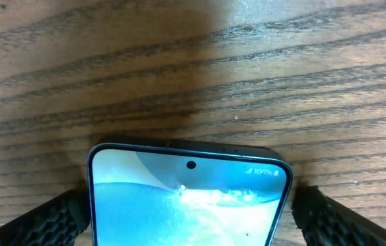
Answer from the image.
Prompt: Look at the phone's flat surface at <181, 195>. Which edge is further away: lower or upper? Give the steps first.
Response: Normal (right, down, forward): x=0.03, y=0.32, z=-0.95
Result: Lower

